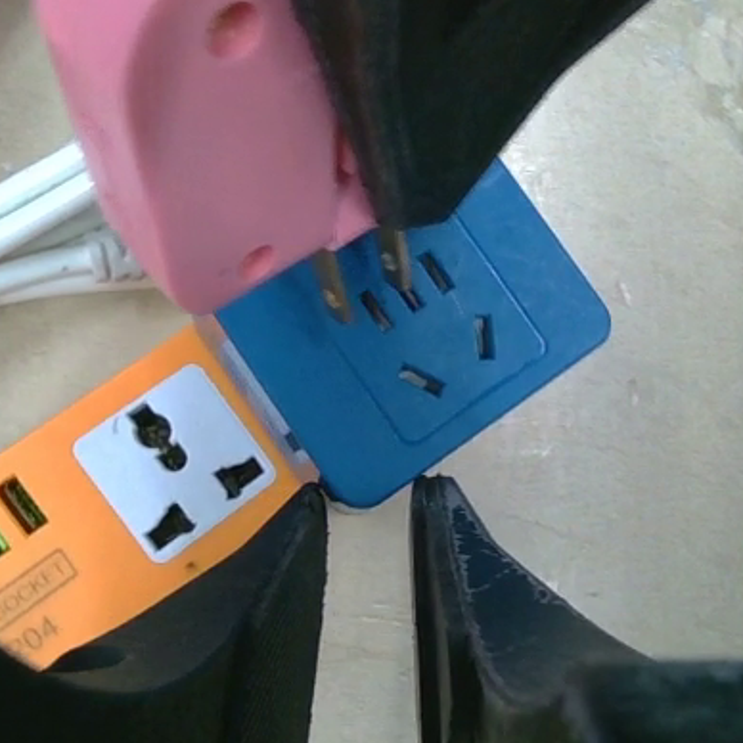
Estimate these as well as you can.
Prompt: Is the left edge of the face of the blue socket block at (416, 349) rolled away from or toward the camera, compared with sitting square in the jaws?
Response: Toward.

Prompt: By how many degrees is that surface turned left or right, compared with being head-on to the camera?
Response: Right by 9°.

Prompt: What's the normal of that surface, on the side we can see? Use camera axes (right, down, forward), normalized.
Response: (0.11, -0.13, -0.99)

